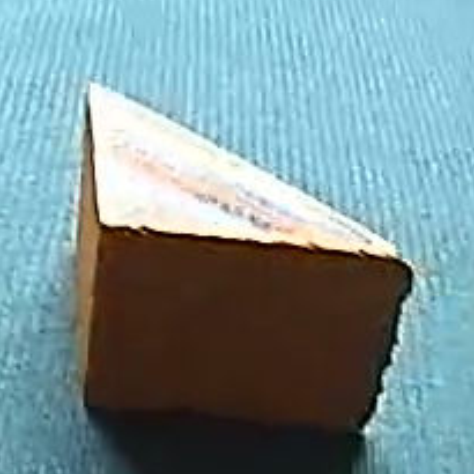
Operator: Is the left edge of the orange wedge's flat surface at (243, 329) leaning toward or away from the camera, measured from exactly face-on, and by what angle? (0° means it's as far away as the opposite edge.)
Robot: Toward the camera by 5°.
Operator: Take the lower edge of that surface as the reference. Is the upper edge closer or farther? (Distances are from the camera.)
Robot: Closer.
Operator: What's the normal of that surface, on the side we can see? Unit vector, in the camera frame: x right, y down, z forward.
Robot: x=0.07, y=0.51, z=-0.86
